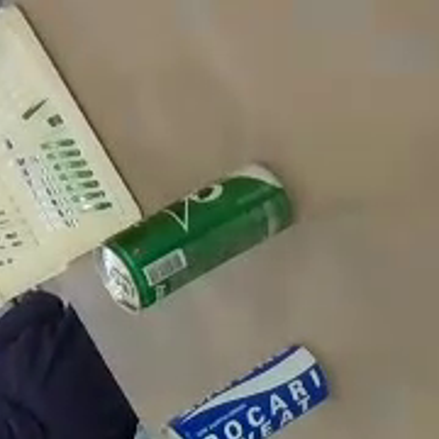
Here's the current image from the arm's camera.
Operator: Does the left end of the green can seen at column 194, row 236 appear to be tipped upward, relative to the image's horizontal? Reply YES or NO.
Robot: NO
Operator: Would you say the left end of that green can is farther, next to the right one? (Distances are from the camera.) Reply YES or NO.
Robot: NO
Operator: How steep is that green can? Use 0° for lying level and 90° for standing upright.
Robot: 86°
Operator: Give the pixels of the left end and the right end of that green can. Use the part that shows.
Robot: column 106, row 287 and column 284, row 188
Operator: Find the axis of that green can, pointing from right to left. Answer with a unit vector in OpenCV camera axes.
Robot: x=-0.81, y=0.46, z=-0.38
